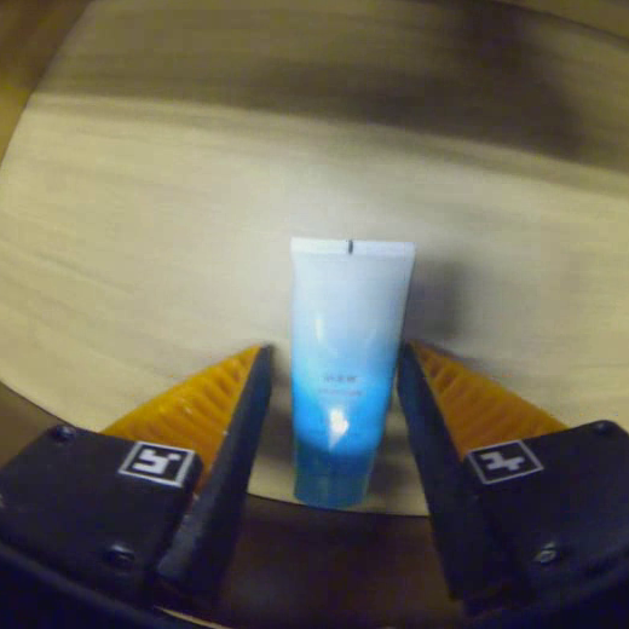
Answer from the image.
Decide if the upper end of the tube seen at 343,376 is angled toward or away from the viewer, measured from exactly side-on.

Toward the viewer.

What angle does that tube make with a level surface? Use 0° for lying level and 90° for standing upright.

10°.

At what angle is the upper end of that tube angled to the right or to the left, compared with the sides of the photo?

To the right by 6°.

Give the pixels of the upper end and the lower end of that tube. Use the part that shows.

356,240 and 328,507

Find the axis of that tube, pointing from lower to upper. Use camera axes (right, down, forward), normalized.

(0.07, -0.96, -0.27)

